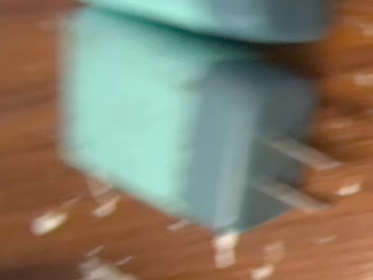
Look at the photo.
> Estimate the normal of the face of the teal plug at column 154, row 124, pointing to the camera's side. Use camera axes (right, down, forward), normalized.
(-0.68, 0.19, -0.70)
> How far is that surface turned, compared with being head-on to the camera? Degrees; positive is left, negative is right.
46
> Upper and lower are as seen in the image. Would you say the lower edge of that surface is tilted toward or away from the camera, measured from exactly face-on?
away
